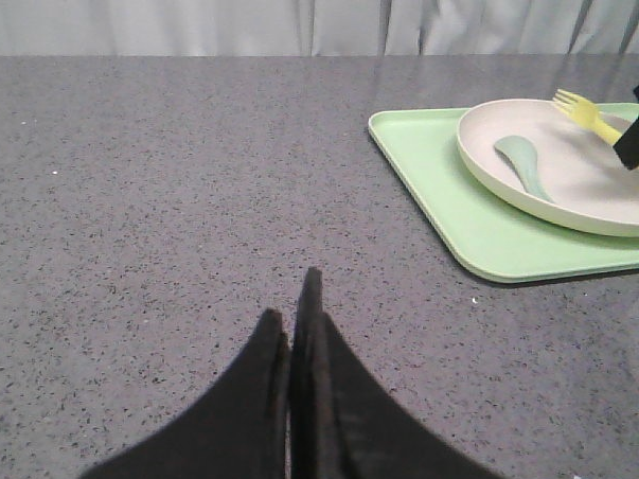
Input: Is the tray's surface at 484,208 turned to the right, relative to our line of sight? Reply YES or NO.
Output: YES
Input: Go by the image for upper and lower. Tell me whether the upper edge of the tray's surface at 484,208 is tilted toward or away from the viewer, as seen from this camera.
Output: Away.
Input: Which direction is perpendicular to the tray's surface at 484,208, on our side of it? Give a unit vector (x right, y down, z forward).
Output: (0.10, -0.77, -0.63)
